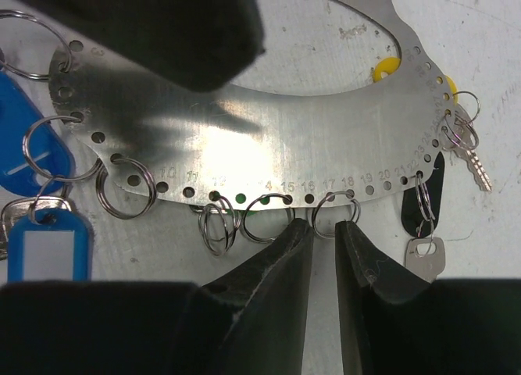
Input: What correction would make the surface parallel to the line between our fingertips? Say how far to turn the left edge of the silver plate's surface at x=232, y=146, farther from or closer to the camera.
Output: turn it farther from the camera by 20°
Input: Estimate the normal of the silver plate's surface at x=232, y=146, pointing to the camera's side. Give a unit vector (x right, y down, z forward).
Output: x=0.16, y=-0.02, z=-0.99
